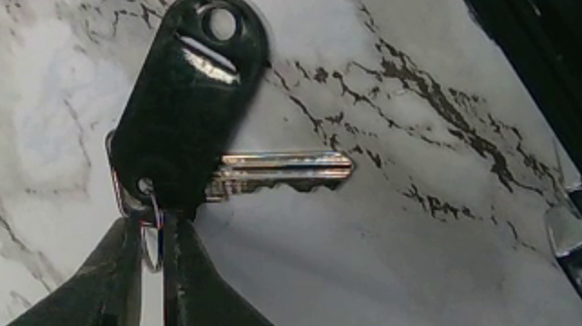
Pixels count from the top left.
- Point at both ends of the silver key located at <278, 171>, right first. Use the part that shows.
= <354, 166> and <203, 176>
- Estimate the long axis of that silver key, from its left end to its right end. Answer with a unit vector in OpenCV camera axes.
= [0.97, -0.07, -0.25]
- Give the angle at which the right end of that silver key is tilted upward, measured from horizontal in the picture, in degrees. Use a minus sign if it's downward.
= 4
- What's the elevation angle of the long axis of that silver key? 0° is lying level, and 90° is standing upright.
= 5°
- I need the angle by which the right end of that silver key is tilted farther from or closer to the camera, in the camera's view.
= Closer by 16°
